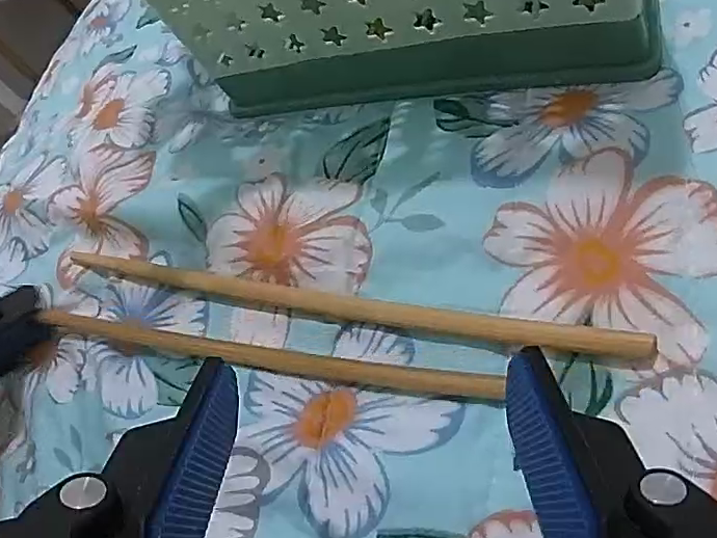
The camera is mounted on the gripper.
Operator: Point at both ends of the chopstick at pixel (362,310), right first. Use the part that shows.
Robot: (656,348) and (69,256)
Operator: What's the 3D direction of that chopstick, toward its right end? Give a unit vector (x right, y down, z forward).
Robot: (0.84, 0.10, -0.54)
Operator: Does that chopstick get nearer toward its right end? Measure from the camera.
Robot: yes
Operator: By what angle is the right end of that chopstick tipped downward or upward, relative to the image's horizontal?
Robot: 9 degrees down
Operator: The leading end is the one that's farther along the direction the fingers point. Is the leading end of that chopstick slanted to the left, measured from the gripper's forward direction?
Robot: yes
